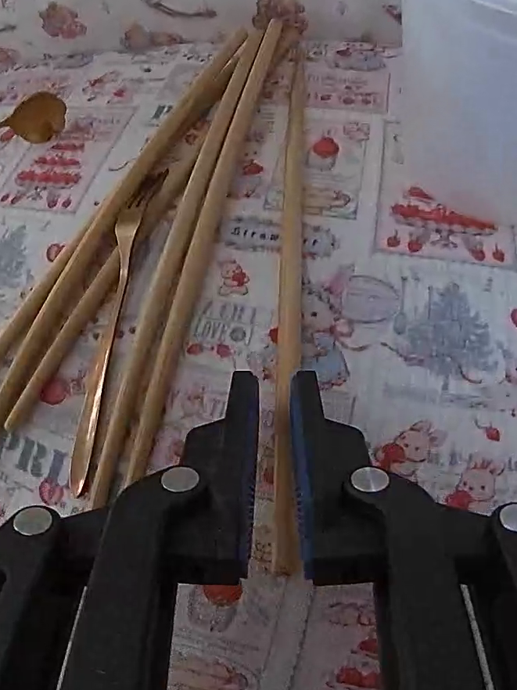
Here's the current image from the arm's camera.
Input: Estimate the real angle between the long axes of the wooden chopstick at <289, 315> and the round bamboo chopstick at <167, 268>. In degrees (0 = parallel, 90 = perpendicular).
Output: 9°
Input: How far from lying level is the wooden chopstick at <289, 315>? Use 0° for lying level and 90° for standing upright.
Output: 1°
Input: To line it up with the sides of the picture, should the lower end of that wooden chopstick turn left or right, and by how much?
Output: Turn it right by 2°
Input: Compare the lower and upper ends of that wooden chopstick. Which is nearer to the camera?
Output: Lower
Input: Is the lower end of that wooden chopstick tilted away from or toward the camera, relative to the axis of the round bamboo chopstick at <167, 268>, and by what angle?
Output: Toward by 3°
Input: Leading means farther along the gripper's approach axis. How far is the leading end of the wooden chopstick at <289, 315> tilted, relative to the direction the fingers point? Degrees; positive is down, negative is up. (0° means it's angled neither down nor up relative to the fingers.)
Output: -41
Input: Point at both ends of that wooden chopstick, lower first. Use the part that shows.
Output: <277, 574> and <297, 55>
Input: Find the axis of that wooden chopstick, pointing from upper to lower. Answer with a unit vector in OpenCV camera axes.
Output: x=-0.06, y=0.91, z=-0.40
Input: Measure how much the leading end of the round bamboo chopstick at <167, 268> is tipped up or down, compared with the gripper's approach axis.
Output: Up by 44°
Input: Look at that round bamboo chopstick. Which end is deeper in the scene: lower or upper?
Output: Upper
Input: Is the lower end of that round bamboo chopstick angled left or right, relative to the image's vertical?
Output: Left
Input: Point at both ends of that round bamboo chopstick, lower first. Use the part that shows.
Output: <95, 507> and <258, 35>
